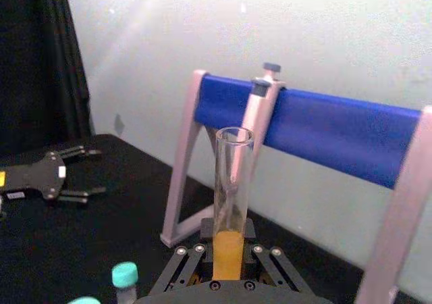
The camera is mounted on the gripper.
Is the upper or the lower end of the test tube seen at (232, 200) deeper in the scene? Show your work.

Ends: lower (225, 280); upper (239, 127)
Axis, upper to lower (right, down, forward): x=-0.05, y=0.90, z=0.44
Result: The lower end.

